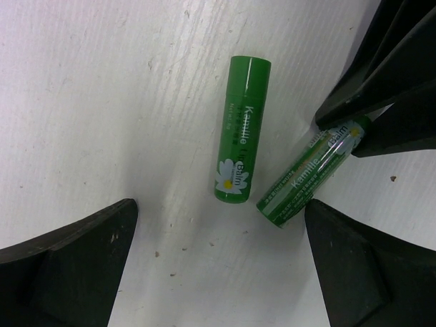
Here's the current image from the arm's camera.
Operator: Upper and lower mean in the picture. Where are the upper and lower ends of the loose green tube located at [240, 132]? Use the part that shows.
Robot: [252, 56] and [229, 203]
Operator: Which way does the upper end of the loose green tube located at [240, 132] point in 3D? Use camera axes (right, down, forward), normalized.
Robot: [0.14, -0.97, -0.18]
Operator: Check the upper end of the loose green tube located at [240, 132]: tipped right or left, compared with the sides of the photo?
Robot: right
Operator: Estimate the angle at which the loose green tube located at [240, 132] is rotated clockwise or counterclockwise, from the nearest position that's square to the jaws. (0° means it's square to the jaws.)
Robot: clockwise by 11 degrees
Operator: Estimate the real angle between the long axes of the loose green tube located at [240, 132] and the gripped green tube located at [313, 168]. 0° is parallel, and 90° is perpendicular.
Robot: 31 degrees
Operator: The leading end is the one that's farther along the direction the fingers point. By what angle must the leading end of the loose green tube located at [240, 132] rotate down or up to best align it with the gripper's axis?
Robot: turn it down by 52 degrees
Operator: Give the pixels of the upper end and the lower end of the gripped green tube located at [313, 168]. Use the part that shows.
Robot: [362, 113] and [268, 218]
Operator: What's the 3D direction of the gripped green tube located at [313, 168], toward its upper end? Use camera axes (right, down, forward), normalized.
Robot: [0.63, -0.76, -0.17]
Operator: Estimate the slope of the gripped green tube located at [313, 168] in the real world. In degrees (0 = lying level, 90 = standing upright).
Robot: 1 degree
